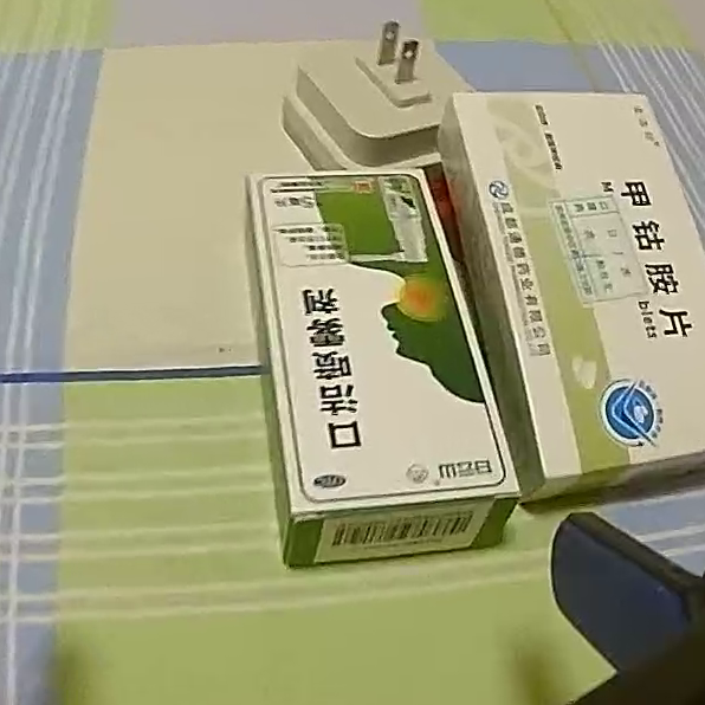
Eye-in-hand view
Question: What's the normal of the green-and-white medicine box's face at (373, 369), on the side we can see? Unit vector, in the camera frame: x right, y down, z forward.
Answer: (0.12, -0.59, -0.80)

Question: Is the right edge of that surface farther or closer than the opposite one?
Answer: Farther.

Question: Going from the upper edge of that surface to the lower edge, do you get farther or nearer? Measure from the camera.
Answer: Nearer.

